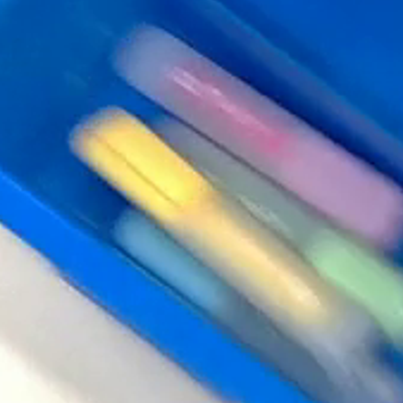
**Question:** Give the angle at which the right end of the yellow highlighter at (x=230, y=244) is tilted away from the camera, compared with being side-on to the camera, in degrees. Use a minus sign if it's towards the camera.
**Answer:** -18

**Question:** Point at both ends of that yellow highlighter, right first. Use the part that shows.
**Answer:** (x=363, y=355) and (x=83, y=120)

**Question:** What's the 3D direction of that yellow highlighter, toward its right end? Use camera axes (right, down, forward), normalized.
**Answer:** x=0.71, y=0.61, z=-0.35

